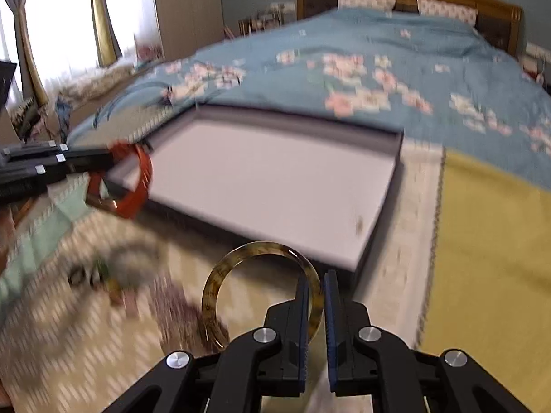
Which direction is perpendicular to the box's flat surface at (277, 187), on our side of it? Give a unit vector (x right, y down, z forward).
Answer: [-0.12, -0.71, -0.70]
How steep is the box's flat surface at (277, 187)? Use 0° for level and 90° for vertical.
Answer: 1 deg
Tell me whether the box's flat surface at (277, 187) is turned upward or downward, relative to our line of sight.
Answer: up
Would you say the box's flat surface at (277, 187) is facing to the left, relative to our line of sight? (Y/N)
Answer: Y
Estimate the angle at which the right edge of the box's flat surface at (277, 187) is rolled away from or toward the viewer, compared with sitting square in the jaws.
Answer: 1 deg toward
